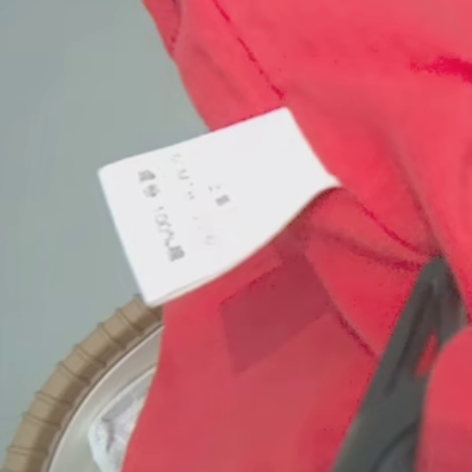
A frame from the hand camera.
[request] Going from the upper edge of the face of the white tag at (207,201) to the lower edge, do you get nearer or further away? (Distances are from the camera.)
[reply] Nearer.
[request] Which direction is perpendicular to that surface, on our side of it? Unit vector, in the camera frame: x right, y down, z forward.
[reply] (-0.18, -0.56, -0.81)
